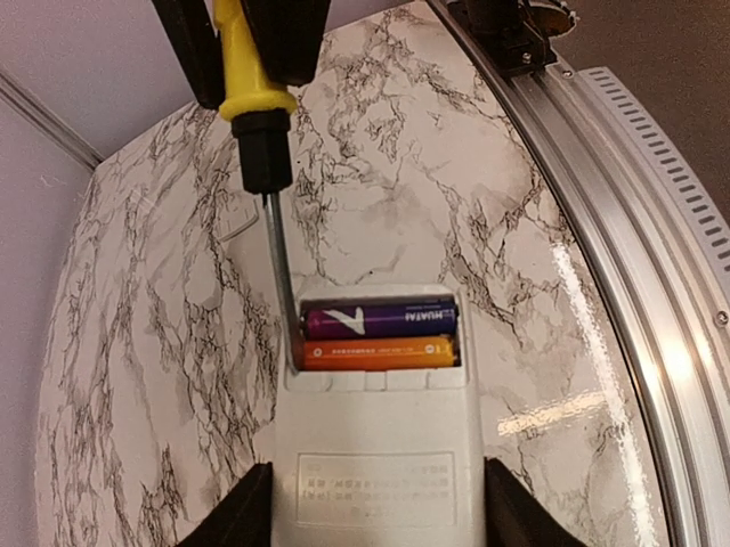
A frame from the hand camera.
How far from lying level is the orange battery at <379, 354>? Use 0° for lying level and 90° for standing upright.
13°
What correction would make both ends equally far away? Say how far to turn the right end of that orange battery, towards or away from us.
turn it away from us by 5°
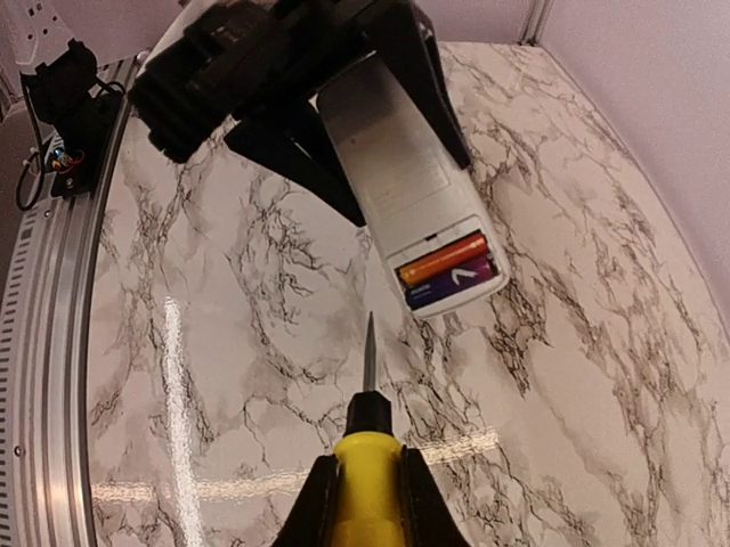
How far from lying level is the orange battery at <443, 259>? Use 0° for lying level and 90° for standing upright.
37°
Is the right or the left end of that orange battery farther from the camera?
the left end
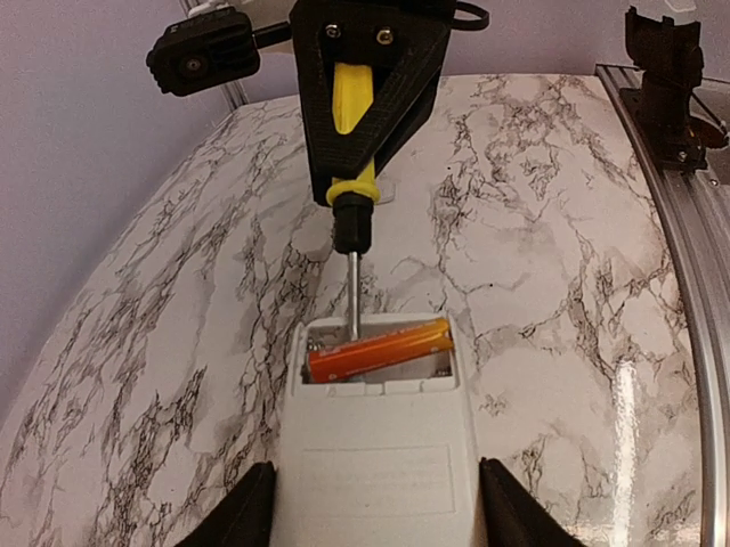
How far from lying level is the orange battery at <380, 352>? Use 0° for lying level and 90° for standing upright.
7°
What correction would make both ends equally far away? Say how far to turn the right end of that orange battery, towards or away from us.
turn it towards us by 3°
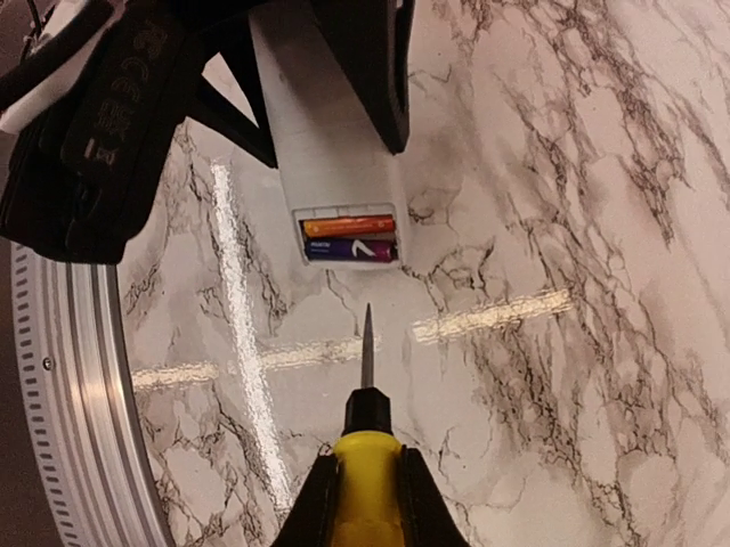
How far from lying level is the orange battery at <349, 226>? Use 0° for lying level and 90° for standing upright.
14°
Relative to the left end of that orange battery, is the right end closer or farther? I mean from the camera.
closer
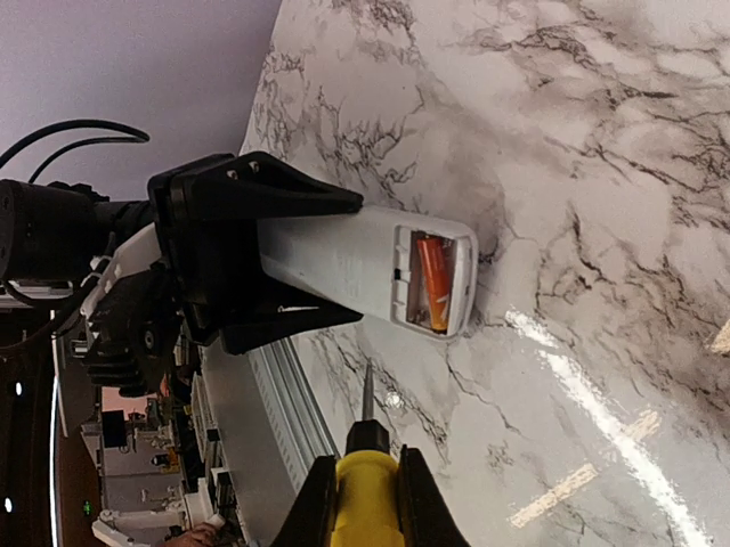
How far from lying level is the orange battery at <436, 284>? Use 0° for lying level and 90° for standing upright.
15°
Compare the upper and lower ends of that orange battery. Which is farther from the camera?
the lower end
